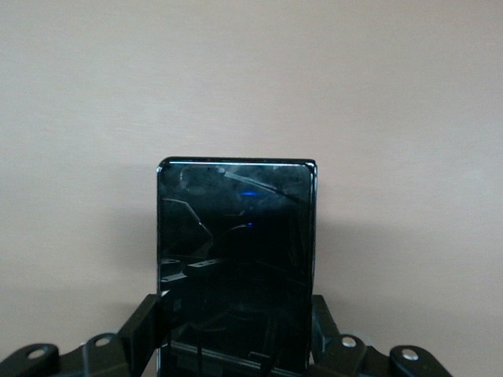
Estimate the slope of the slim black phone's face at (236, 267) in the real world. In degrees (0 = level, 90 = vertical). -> 9 degrees
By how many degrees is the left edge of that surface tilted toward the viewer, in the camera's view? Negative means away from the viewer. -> -7
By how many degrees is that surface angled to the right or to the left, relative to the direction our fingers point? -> 3 degrees to the left
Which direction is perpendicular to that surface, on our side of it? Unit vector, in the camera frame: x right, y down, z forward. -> [-0.07, 0.04, -1.00]
